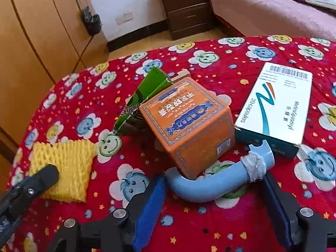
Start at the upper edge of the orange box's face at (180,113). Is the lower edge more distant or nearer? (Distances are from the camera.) Nearer
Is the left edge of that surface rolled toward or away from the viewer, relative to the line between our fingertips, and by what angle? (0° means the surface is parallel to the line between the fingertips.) 8 deg away from the viewer
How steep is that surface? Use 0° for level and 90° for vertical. 2 deg
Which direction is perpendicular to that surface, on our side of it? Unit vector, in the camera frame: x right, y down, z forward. x=-0.33, y=-0.58, z=-0.75
